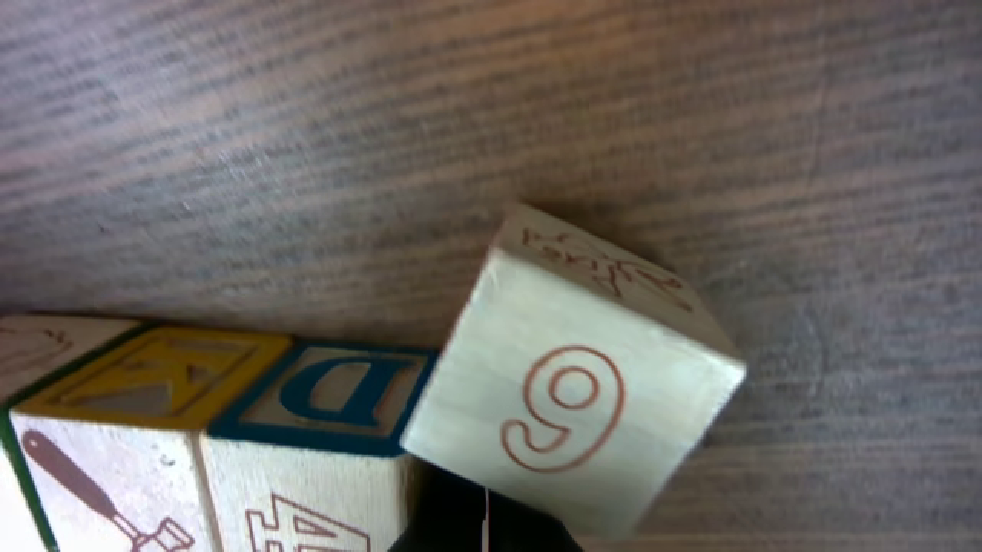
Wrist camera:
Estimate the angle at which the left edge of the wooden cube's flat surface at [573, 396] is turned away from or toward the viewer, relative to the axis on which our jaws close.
6° away

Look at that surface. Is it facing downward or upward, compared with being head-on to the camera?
down

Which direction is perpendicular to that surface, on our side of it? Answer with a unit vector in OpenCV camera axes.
x=-0.11, y=0.32, z=-0.94

